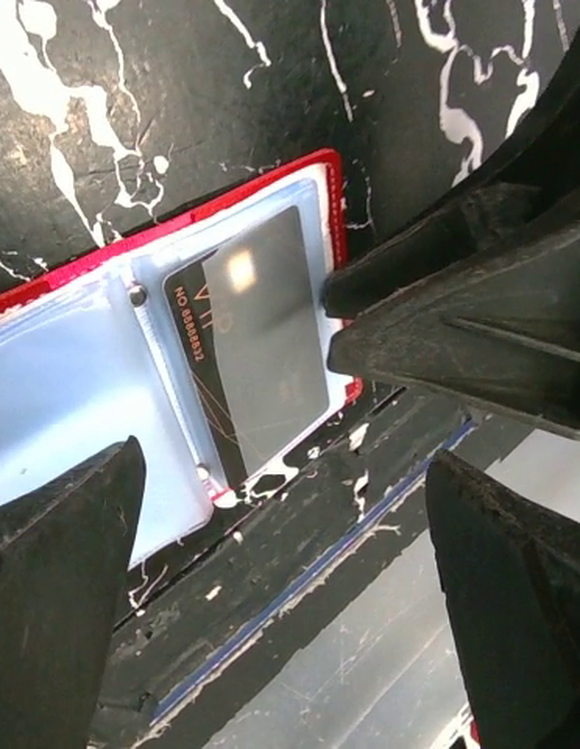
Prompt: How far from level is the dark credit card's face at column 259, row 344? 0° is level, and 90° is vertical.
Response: 4 degrees

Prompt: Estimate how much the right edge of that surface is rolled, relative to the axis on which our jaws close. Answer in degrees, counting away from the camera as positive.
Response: 43

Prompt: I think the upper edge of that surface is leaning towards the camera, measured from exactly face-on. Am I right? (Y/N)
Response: Y

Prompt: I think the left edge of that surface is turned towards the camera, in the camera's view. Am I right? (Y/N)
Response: Y

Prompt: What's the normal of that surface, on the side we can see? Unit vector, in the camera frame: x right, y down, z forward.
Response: [0.68, 0.36, -0.64]

